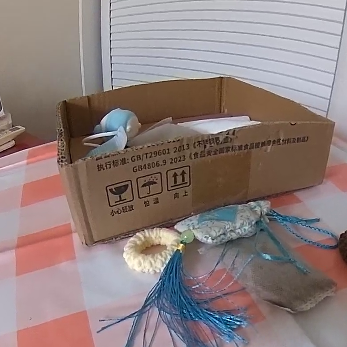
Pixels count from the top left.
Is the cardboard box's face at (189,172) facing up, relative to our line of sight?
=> No.
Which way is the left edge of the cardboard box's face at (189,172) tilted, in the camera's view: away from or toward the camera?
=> Toward.
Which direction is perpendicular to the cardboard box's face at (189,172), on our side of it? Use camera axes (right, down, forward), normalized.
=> [0.35, 0.42, -0.84]
